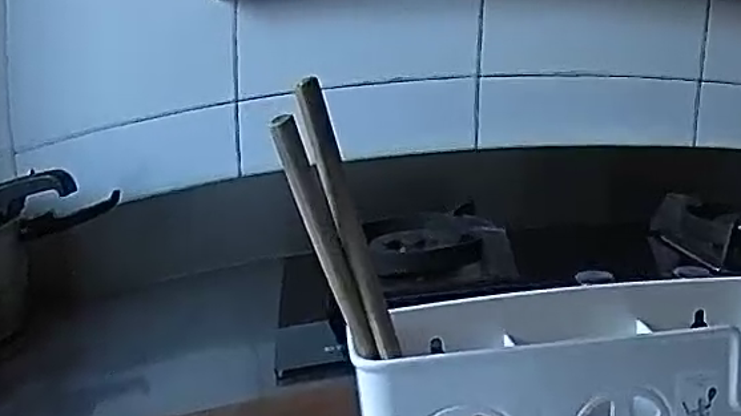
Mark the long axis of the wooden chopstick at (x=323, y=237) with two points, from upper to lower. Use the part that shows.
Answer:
(x=279, y=115) and (x=372, y=359)
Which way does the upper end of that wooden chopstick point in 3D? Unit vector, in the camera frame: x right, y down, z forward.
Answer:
(-0.30, -0.85, -0.43)
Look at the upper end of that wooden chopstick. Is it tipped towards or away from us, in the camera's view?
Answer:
towards us
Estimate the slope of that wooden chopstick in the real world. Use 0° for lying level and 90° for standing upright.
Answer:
68 degrees
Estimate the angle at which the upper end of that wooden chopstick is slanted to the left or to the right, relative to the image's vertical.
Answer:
to the left by 21 degrees
